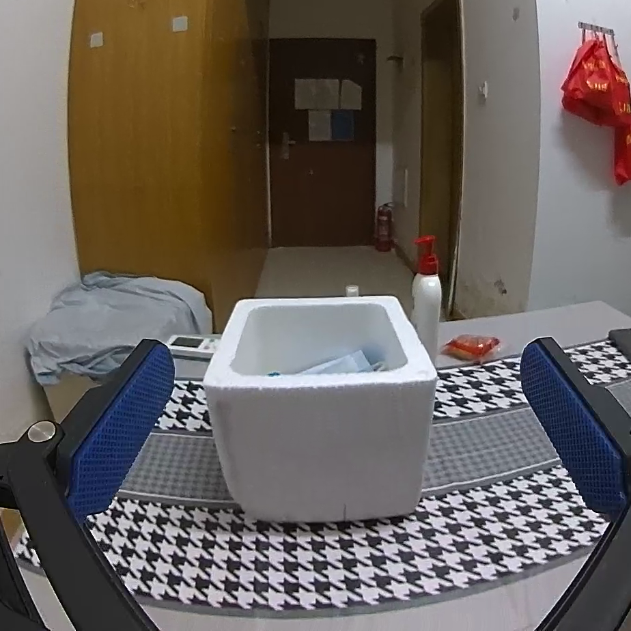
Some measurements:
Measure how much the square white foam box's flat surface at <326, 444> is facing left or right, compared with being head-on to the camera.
3 deg right
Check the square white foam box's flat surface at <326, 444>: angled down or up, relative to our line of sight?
Down
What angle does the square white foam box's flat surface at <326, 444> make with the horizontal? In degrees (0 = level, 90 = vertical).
90 deg
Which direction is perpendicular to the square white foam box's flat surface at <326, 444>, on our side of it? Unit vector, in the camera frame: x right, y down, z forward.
(0.02, 0.39, -0.92)
